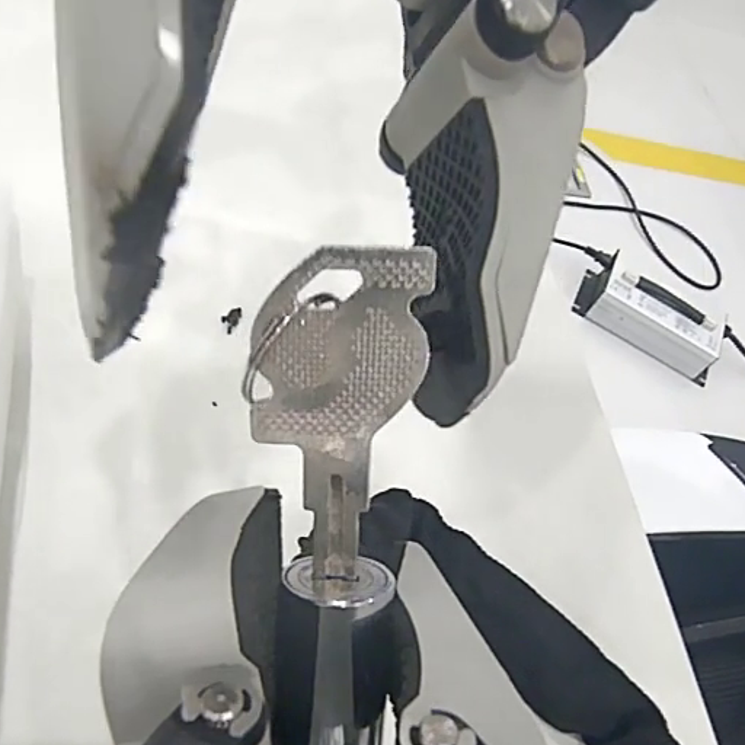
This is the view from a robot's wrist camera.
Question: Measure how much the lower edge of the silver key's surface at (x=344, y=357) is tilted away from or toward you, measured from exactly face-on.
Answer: 4° away from me

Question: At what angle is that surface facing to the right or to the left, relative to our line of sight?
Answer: 1° to the right

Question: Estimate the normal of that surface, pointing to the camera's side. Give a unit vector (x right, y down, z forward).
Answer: x=0.06, y=0.09, z=-0.99

